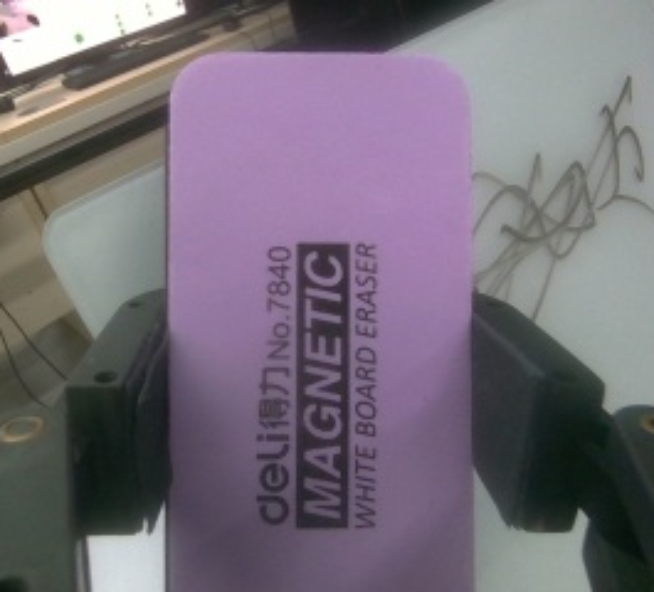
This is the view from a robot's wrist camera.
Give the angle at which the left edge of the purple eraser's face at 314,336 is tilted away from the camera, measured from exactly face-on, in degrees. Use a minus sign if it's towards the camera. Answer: -7
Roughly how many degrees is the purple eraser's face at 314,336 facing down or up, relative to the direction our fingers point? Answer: 15 degrees up.
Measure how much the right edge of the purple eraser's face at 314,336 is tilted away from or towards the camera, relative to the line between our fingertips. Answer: 1 degree away.
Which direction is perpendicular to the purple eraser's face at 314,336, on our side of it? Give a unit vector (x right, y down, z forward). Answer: (0.15, 0.04, -0.99)
